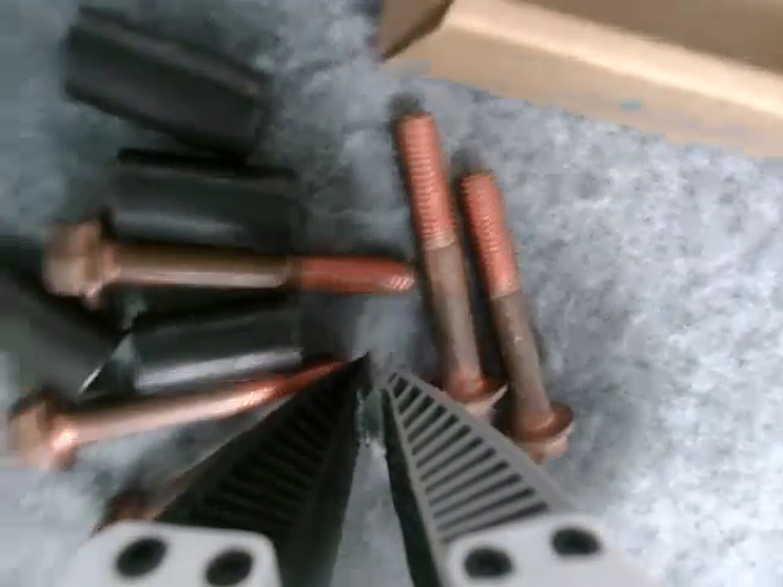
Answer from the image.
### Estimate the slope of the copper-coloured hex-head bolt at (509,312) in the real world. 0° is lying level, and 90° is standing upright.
5 deg

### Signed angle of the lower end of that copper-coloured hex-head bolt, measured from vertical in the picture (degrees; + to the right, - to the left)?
14

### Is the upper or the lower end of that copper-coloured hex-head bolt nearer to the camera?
upper

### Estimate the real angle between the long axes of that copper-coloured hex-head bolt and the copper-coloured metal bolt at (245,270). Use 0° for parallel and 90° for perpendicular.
68 deg

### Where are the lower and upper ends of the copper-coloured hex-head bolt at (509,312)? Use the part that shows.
(546,458) and (475,172)

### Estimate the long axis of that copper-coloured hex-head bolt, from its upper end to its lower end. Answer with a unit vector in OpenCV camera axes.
(0.28, 0.93, 0.24)

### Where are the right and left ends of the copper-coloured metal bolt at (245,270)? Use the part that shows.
(414,278) and (45,261)

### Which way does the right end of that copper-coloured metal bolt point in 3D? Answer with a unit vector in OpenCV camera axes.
(0.93, 0.03, 0.35)

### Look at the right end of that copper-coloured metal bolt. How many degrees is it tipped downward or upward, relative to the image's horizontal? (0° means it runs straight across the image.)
3 deg down

